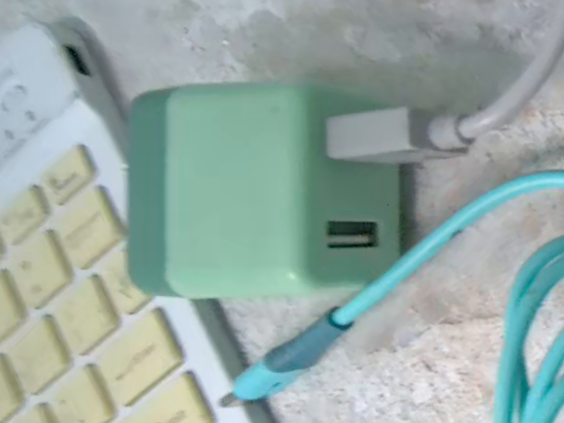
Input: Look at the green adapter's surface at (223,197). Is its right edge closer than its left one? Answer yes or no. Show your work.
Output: Normal (right, down, forward): x=-0.76, y=-0.03, z=-0.65
Result: yes
